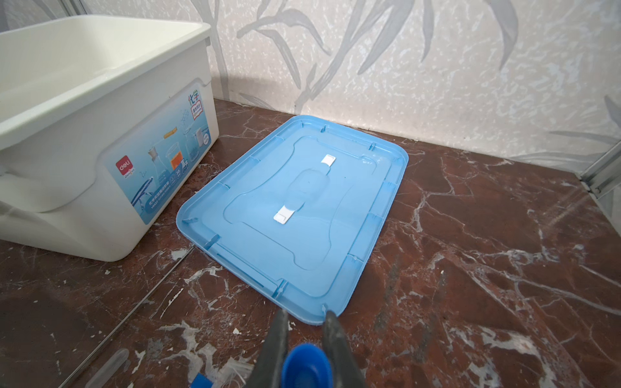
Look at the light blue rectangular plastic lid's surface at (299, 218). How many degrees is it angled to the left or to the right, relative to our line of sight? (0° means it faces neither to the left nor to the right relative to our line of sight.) 1° to the right
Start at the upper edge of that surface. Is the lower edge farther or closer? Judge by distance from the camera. closer
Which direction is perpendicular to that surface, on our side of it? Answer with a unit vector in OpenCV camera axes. x=0.05, y=-0.69, z=-0.72
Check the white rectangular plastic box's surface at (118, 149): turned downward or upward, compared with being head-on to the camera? downward
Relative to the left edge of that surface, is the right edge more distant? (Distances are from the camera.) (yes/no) yes
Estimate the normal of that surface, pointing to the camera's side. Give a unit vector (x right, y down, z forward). x=0.97, y=0.22, z=0.00
